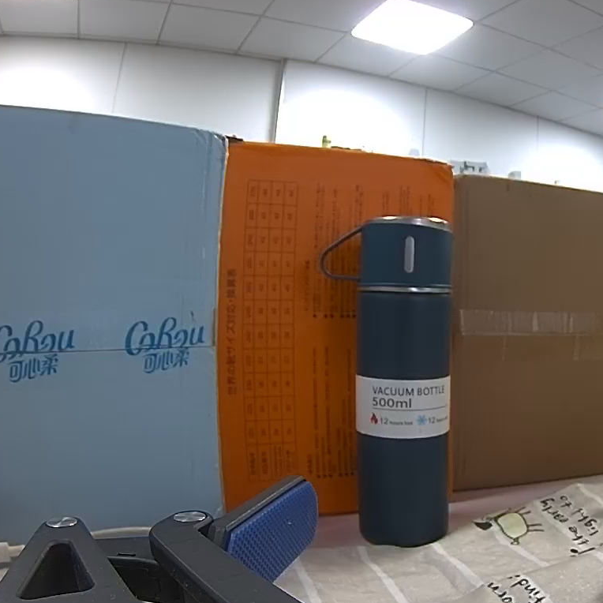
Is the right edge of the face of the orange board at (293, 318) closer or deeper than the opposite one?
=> deeper
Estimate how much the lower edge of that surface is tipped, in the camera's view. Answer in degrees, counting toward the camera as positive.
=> 0
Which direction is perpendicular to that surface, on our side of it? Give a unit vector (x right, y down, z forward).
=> (0.20, -0.03, -0.98)
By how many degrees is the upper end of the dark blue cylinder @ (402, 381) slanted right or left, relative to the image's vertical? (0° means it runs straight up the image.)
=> 1 degree right
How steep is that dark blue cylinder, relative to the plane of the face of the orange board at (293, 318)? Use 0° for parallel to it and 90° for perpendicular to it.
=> 0 degrees
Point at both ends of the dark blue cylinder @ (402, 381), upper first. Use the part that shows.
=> (407, 217) and (402, 545)
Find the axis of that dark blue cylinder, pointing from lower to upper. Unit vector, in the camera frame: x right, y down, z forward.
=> (0.03, -1.00, 0.03)
